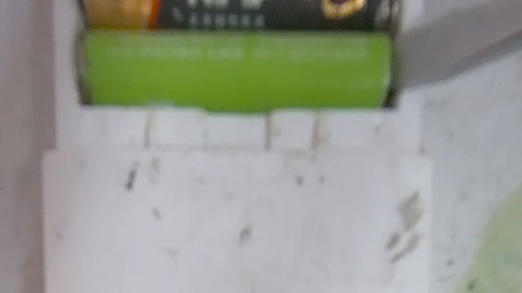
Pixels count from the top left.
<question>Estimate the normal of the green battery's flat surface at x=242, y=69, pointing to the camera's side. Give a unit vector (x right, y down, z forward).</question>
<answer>[0.04, -0.38, -0.93]</answer>
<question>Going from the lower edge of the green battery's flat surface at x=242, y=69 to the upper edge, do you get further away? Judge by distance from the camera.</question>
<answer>yes</answer>
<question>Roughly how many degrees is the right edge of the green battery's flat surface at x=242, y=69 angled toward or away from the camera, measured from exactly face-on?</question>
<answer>away by 1°</answer>
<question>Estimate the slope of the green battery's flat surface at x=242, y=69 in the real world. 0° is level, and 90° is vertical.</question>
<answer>1°</answer>
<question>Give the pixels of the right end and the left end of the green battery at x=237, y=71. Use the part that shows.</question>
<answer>x=392, y=70 and x=82, y=73</answer>
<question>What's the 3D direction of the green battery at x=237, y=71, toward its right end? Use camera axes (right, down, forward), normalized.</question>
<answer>[1.00, 0.00, 0.04]</answer>
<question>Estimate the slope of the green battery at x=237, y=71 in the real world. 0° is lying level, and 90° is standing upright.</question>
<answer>1°</answer>
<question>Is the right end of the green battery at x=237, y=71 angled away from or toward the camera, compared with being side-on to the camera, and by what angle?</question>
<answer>0°</answer>
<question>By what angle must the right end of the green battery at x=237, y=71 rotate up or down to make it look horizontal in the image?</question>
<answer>0°</answer>
